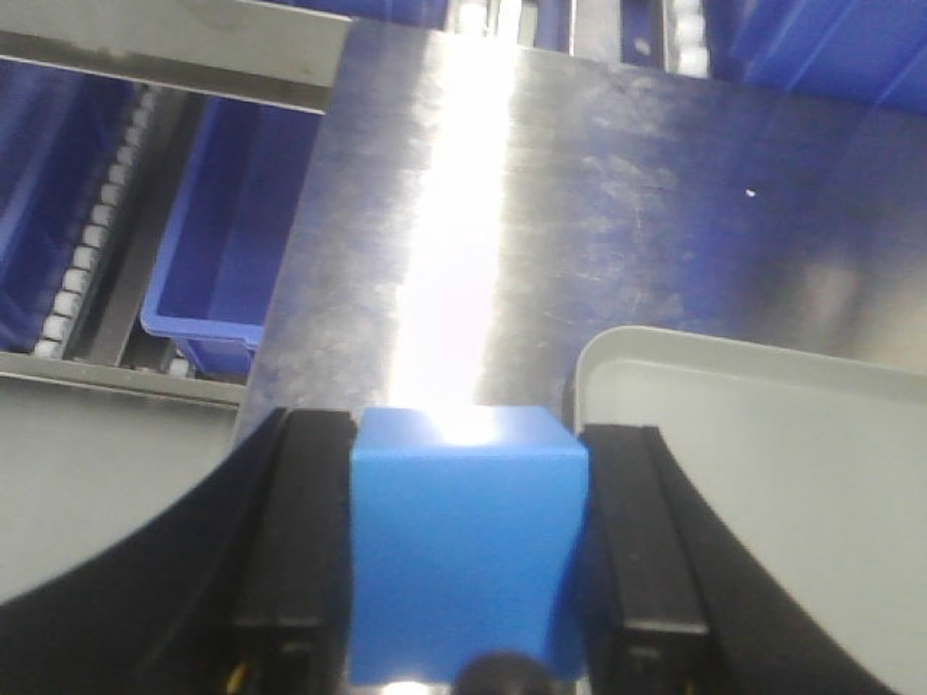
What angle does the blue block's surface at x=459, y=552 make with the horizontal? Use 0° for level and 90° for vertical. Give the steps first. Normal (right, down, forward): (0.10, 0.28, -0.95)
Up: (0.15, -0.53, -0.84)
Result: 48°
